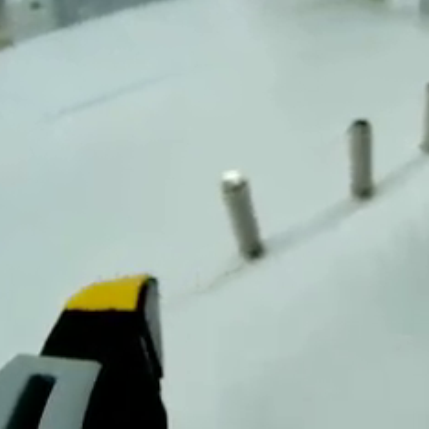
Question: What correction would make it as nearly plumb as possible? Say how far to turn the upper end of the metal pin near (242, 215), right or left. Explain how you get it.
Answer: Ends: upper (231, 171); lower (253, 258)
Axis, lower to upper (right, down, forward): (-0.21, -0.73, -0.65)
Up: (-0.23, -0.73, -0.64)
Result: Turn it left by 1 degree.

